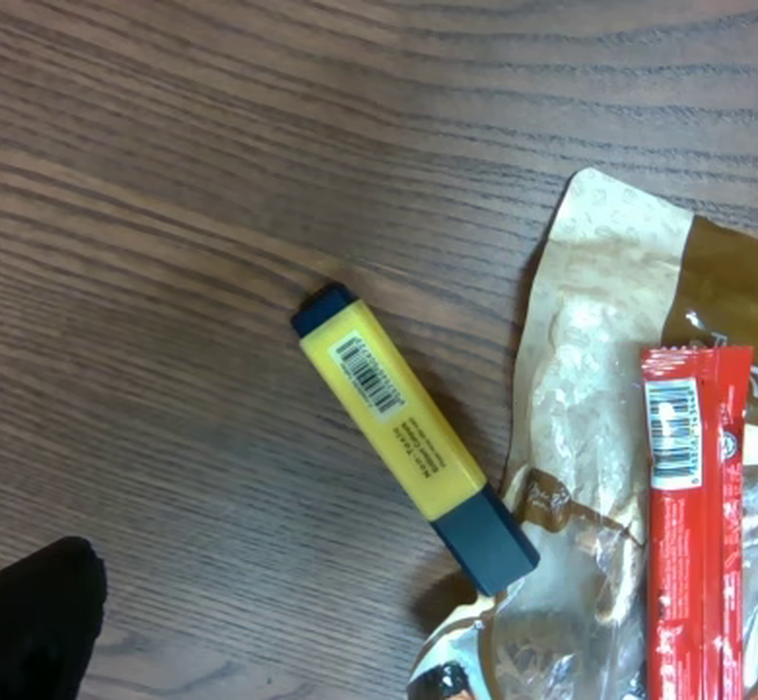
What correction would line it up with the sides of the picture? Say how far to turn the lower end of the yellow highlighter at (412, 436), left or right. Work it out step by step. Ends: lower (514, 584); upper (315, 295)
Result: turn it left by 35°
